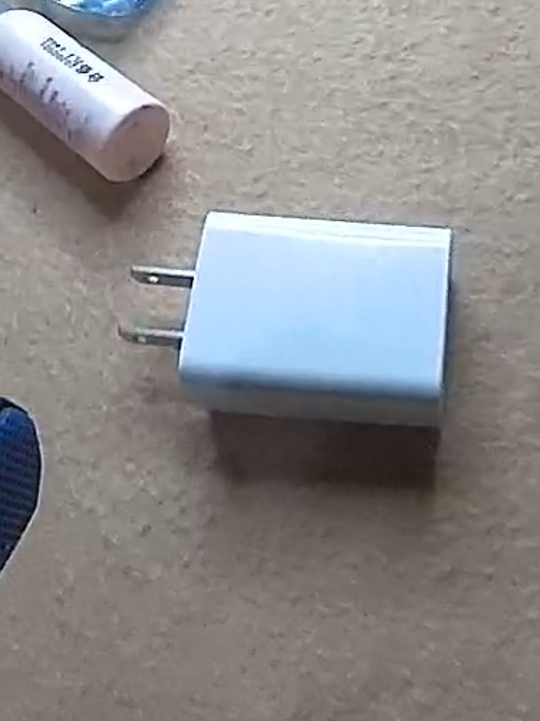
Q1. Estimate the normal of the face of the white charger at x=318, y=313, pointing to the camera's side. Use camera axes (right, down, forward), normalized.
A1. [-0.17, -0.26, -0.95]

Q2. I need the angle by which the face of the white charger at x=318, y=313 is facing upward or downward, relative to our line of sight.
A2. 18° upward

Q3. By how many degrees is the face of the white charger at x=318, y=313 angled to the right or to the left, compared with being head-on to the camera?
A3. 7° to the left

